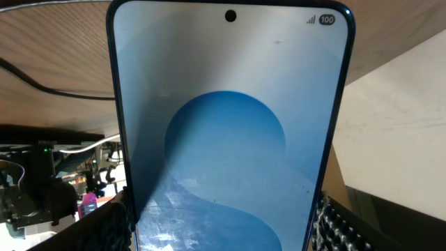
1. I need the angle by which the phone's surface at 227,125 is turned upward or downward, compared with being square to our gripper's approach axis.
7° up.
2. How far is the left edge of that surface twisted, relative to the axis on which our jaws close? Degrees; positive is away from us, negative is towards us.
1
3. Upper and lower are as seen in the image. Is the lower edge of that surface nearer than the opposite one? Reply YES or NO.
NO
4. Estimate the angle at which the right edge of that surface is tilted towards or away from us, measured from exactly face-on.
0°.
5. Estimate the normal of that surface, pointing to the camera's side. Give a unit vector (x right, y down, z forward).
[-0.02, 0.33, -0.94]
